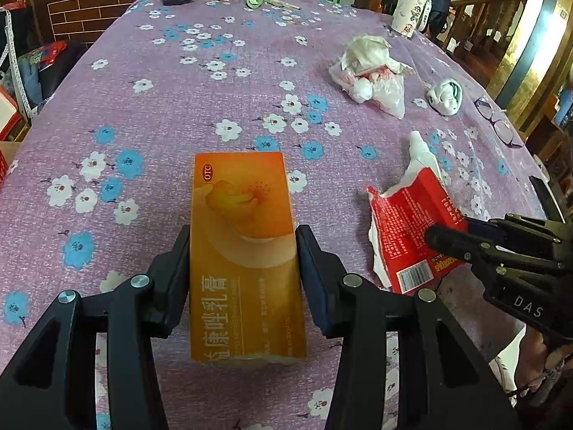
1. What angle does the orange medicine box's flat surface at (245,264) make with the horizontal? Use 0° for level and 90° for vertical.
3°.
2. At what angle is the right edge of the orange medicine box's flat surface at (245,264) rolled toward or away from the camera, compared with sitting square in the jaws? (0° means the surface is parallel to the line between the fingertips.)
4° away.
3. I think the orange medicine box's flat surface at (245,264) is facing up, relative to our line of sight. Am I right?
Yes.
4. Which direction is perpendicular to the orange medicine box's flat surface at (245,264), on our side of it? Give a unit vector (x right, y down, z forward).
(0.21, -0.45, -0.87)
